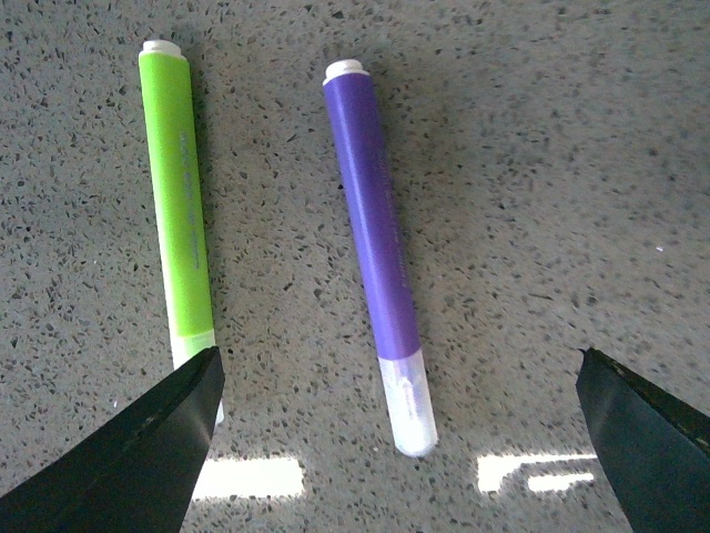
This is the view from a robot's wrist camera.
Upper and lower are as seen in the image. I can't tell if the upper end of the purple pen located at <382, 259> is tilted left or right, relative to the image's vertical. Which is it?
left
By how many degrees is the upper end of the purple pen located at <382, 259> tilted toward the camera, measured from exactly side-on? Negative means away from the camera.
6
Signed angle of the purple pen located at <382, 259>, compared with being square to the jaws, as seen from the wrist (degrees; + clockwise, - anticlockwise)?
-14
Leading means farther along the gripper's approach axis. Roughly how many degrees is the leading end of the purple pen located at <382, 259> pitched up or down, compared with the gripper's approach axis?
66° up
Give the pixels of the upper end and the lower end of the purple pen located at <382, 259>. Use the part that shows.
<343, 60> and <421, 455>
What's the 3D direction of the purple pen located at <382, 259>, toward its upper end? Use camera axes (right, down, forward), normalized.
(-0.20, -0.98, -0.08)
